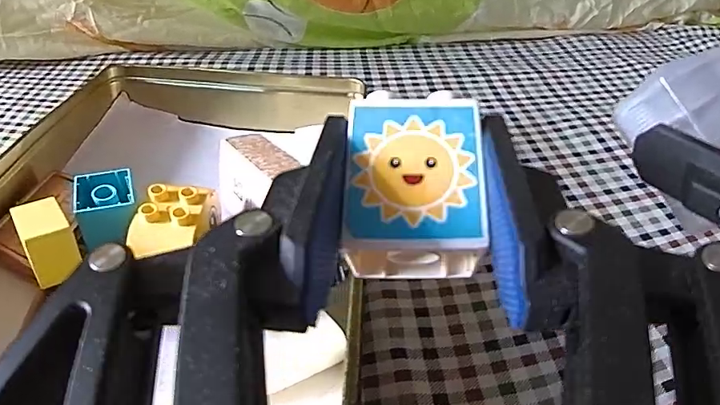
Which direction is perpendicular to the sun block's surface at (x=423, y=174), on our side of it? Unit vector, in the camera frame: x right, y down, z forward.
x=-0.08, y=-0.24, z=-0.97

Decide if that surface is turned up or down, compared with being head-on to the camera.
up

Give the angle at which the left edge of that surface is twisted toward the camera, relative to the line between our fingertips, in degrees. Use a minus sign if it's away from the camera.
0

